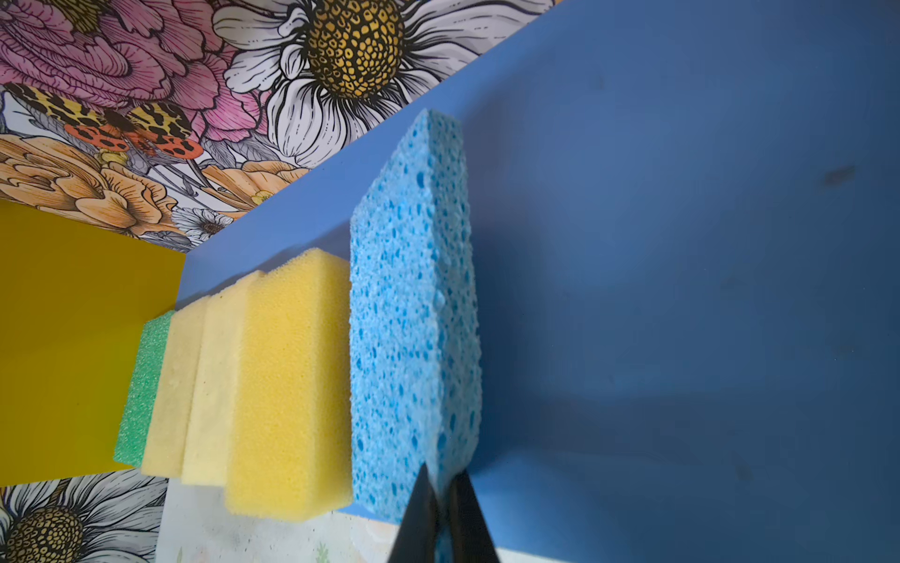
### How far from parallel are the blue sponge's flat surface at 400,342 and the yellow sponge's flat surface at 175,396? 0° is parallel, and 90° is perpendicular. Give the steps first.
Normal (right, down, forward): [-0.80, -0.09, -0.60]
Other normal: [-0.53, -0.26, -0.80]
Result: 22 deg

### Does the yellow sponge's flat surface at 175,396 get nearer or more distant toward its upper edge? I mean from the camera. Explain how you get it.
Normal (right, down, forward): [-0.53, -0.26, -0.80]
Result: more distant

